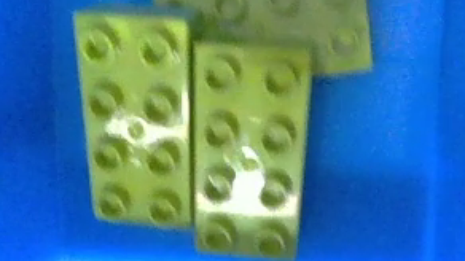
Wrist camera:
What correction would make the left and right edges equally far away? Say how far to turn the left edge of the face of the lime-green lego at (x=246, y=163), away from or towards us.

Turn it towards us by 3 degrees.

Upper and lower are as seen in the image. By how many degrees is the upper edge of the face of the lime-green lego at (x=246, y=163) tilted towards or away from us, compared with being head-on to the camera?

Towards us by 18 degrees.

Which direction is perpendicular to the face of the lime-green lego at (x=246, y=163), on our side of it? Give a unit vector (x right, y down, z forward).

(-0.07, 0.25, -0.96)

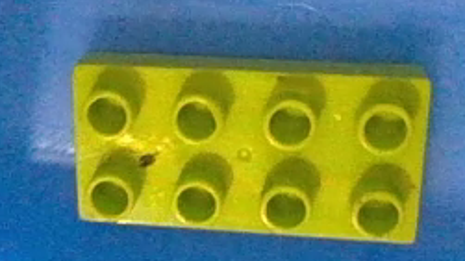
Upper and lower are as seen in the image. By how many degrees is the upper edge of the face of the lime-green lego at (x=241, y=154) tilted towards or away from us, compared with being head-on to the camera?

Towards us by 20 degrees.

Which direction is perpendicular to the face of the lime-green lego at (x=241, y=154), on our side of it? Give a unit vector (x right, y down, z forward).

(-0.08, 0.31, -0.95)

